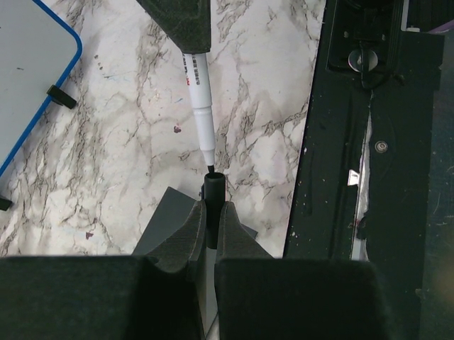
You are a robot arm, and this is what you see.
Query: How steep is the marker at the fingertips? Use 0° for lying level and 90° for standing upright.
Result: 39 degrees
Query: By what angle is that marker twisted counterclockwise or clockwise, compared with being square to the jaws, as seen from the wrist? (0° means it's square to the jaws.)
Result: Counterclockwise by 6 degrees
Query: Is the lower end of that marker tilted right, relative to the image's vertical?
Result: Yes
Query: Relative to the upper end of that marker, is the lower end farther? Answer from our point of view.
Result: Yes
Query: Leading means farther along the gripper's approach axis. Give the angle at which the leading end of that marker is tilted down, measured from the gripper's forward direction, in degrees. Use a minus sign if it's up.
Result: -66
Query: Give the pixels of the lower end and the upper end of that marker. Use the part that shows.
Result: x=211, y=172 and x=194, y=52
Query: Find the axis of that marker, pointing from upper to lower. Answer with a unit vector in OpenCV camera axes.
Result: x=0.11, y=0.90, z=0.42
